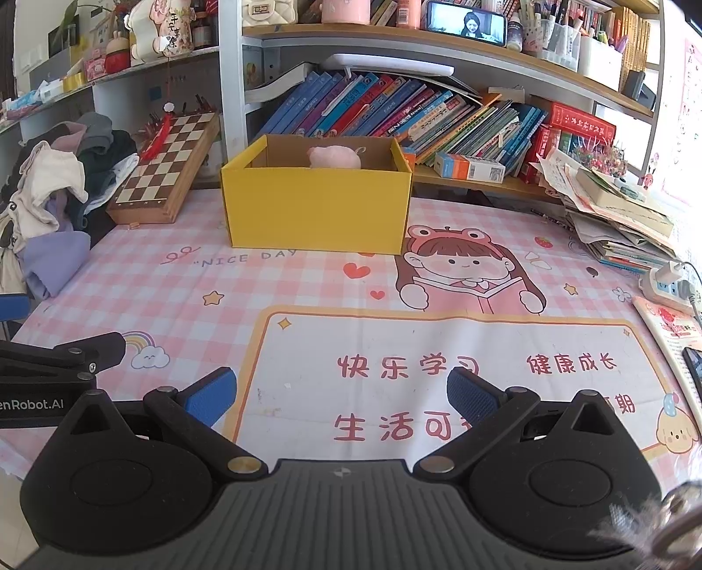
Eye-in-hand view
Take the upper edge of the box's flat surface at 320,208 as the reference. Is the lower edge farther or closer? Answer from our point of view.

farther

